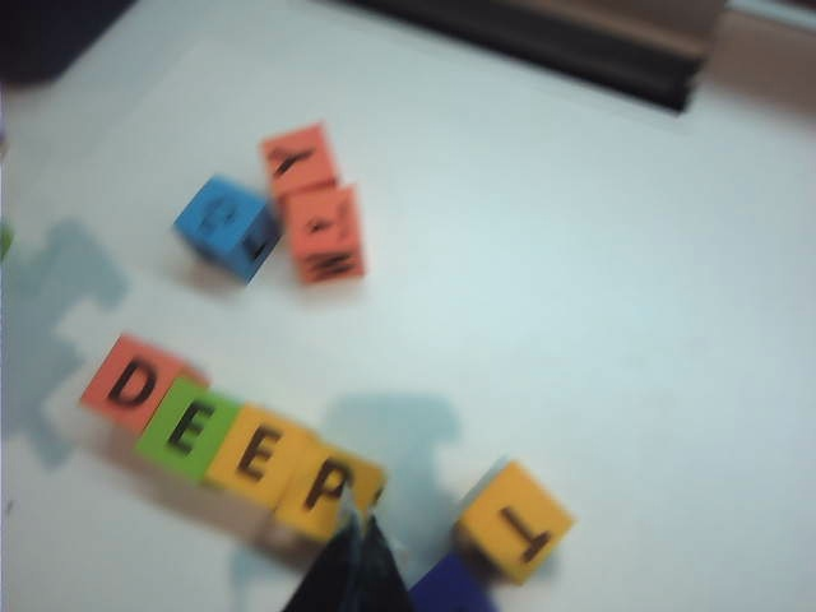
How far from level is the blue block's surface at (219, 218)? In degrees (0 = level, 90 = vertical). 1°
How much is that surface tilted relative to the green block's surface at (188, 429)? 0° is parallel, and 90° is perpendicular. 1°
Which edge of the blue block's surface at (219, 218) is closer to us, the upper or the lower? lower
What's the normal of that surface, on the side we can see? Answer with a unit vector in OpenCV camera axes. x=-0.03, y=-0.35, z=-0.94
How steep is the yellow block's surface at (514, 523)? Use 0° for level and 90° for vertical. 1°
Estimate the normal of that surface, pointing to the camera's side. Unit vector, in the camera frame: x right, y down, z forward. x=-0.03, y=-0.37, z=-0.93
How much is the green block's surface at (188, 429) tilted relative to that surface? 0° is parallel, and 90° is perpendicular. 1°
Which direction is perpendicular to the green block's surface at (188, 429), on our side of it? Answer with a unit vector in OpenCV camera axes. x=-0.02, y=-0.36, z=-0.93
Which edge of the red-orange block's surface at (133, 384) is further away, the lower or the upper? upper
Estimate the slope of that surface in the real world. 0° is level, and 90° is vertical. 0°
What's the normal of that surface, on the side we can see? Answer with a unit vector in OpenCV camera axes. x=-0.04, y=-0.36, z=-0.93
